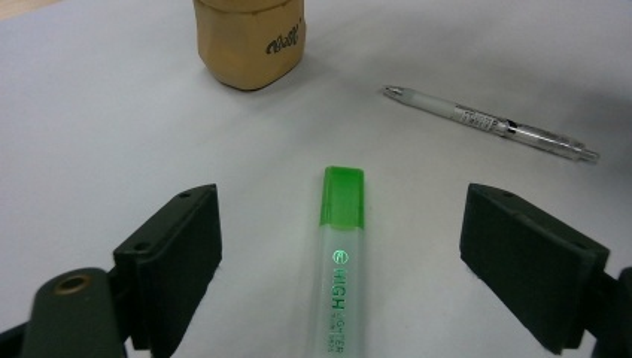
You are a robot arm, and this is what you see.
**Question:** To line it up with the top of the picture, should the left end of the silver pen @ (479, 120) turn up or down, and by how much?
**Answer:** turn it down by 18 degrees

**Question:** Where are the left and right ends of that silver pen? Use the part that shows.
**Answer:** (383, 89) and (598, 158)

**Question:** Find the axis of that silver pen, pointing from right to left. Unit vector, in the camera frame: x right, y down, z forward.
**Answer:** x=-0.90, y=-0.36, z=0.23

